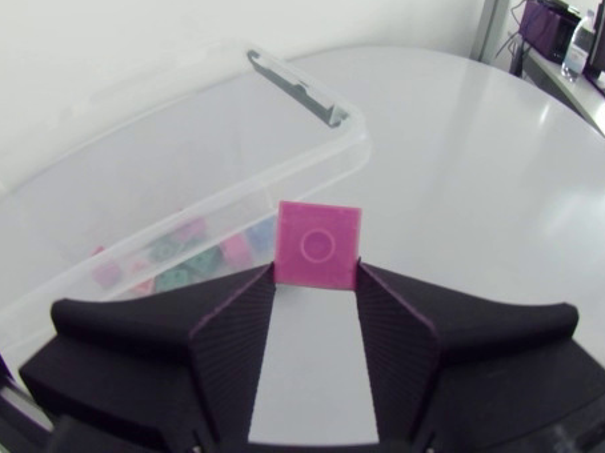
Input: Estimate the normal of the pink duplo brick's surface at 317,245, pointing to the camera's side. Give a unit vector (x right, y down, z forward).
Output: [-0.05, -0.01, -1.00]
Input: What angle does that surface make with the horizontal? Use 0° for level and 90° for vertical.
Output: 34°.
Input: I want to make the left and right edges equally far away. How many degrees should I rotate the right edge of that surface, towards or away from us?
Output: 0°.
